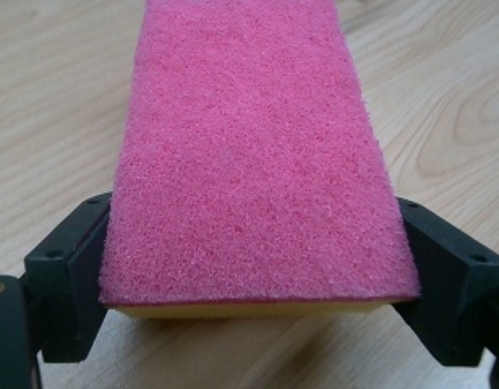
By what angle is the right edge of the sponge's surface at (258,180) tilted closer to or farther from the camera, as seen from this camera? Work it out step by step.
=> Normal (right, down, forward): (0.06, -0.48, -0.87)
Result: farther by 5°
